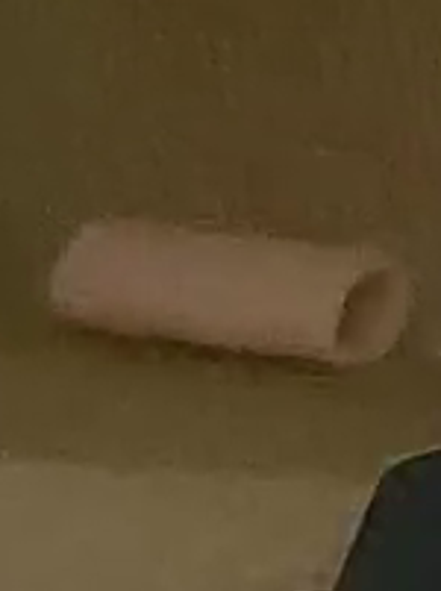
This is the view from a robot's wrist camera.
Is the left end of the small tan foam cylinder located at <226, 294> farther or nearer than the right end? farther
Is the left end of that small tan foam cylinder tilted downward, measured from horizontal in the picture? no
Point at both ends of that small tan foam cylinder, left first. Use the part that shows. <45, 264> and <408, 321>
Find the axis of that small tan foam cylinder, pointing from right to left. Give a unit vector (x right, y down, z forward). (-0.81, -0.11, 0.58)
